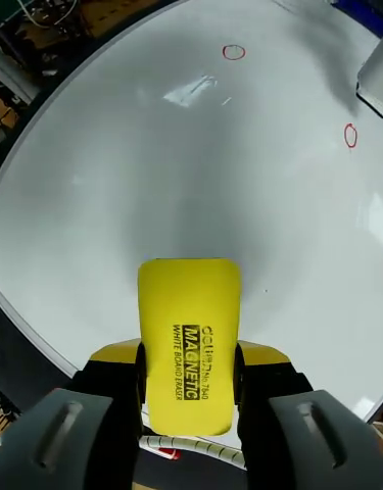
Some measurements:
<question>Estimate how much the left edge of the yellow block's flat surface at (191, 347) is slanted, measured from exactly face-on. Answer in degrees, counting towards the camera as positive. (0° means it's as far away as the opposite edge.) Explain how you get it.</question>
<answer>Normal (right, down, forward): (0.01, -0.11, -0.99)
Result: 1</answer>
